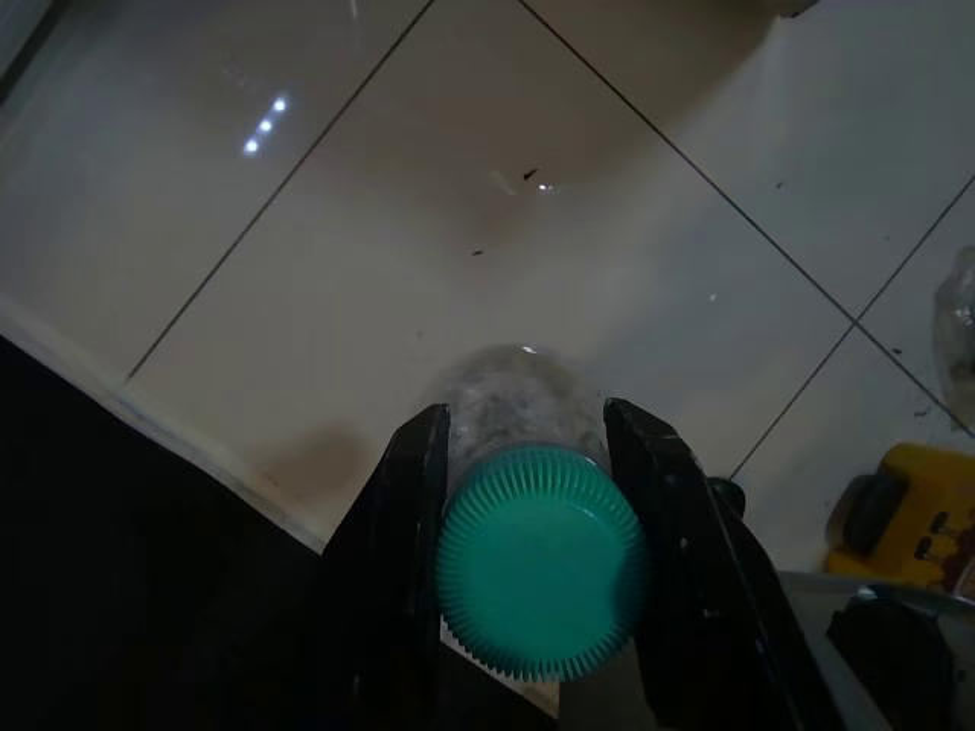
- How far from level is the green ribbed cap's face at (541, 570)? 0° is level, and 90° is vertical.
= 14 degrees
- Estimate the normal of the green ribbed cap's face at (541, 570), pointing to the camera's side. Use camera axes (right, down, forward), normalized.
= [-0.02, -0.06, -1.00]
